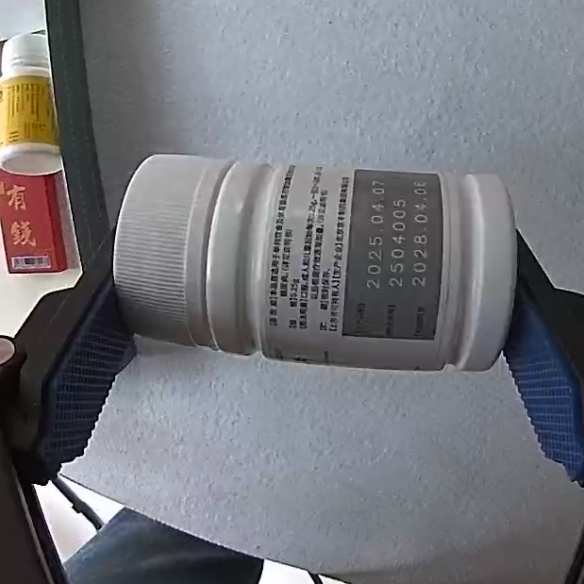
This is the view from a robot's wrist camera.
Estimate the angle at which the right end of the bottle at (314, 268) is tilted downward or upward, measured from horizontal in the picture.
6° downward

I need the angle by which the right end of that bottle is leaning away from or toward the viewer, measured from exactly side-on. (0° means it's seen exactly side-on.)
3° toward the viewer

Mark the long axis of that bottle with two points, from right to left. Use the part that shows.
(515, 280) and (114, 240)

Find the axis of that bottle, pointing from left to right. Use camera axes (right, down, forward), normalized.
x=0.99, y=0.11, z=-0.09

